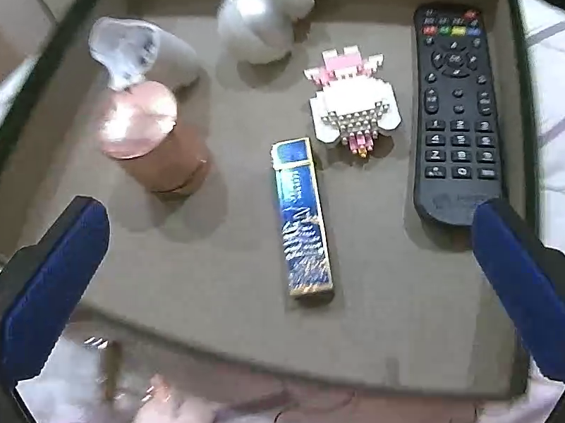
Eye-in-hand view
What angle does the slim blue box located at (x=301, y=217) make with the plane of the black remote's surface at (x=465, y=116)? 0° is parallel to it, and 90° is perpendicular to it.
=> 3°
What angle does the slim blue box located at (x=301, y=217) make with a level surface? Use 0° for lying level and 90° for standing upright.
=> 1°
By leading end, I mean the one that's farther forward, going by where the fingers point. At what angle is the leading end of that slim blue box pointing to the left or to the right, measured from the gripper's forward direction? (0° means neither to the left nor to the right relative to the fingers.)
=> To the left by 7°
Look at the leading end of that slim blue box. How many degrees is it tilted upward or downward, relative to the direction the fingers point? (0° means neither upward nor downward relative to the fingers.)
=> Upward by 37°
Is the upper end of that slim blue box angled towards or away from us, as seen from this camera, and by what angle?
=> Away from us by 20°
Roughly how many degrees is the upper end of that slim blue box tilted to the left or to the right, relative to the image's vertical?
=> To the left by 7°
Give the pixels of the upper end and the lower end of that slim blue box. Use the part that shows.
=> (x=291, y=139) and (x=310, y=294)
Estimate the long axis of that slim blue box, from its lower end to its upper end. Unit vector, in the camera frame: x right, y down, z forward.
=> x=-0.09, y=-0.93, z=0.35
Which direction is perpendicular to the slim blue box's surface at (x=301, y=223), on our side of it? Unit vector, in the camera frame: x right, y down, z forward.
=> x=-0.17, y=-0.34, z=-0.93
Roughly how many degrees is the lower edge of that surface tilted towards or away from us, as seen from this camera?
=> Towards us by 18°
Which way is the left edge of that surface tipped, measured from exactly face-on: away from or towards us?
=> Away from us
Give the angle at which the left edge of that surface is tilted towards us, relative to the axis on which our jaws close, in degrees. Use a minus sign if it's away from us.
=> -10
